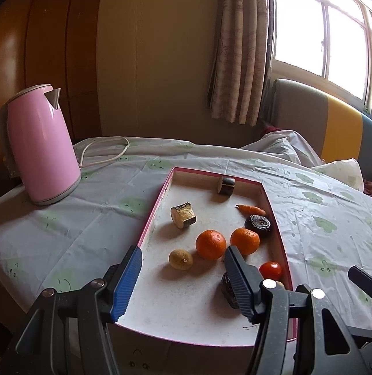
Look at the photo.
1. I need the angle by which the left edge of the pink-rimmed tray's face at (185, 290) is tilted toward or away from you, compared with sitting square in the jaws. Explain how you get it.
Normal (right, down, forward): [0.09, -0.82, -0.56]
Line between the fingertips: [1.00, 0.01, 0.03]
Result: 4° toward
